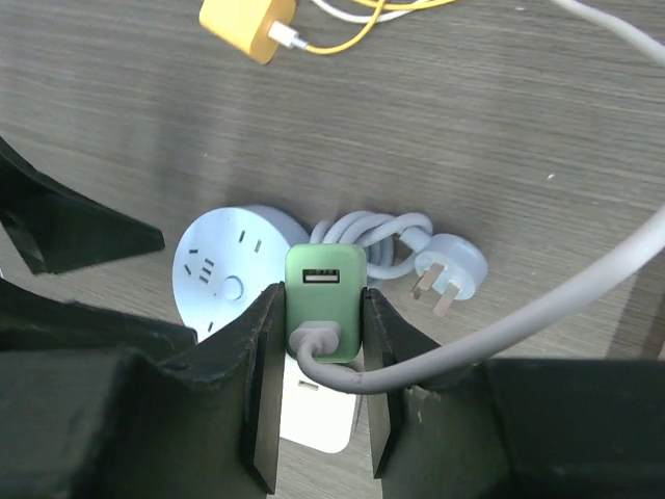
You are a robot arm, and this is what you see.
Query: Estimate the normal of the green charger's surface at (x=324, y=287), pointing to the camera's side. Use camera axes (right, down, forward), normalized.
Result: [-0.09, -0.12, -0.99]
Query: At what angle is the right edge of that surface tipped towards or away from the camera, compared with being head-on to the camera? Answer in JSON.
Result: {"direction": "towards", "degrees": 6}
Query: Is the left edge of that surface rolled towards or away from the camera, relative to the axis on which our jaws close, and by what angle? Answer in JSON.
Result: {"direction": "away", "degrees": 5}
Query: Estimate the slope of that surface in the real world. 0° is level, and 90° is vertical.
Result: 18 deg
